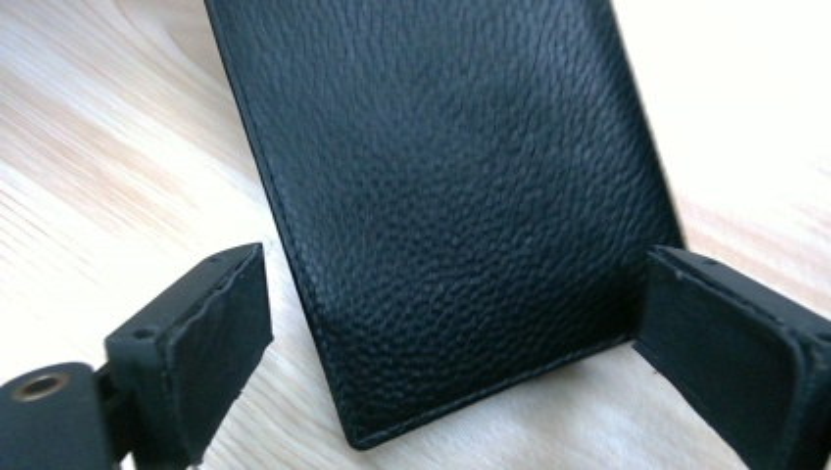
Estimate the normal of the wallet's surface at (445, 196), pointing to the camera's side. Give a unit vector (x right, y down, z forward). [0.06, -0.15, -0.99]
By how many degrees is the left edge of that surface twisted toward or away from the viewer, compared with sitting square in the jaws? 3 degrees toward the viewer
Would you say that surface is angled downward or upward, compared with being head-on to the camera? upward
